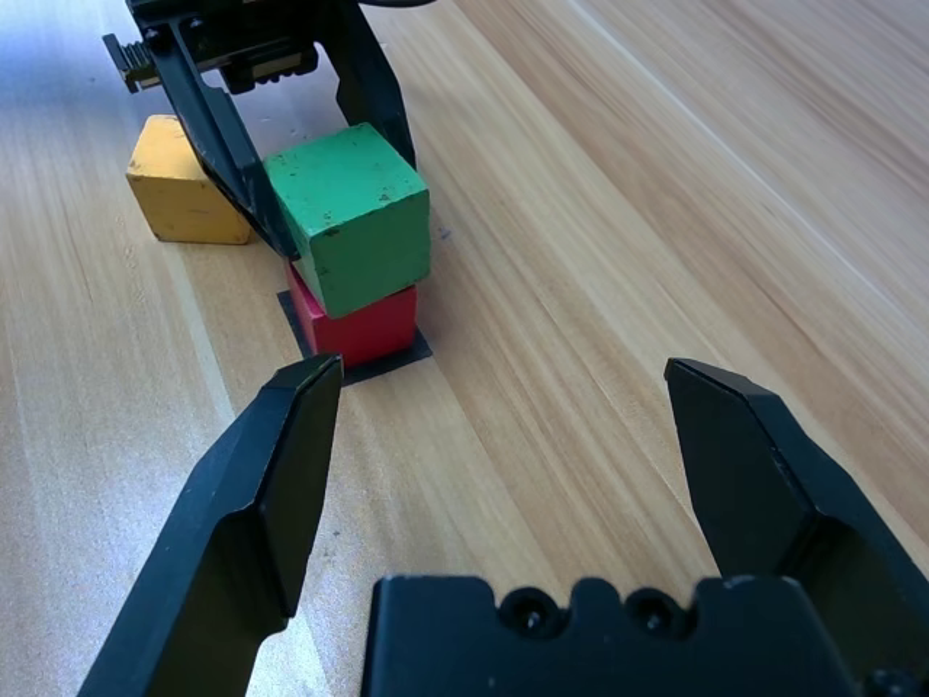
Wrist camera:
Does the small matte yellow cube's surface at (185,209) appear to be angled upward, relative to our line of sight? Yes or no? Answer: no
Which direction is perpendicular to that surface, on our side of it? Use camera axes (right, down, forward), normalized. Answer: (0.04, 0.85, -0.53)
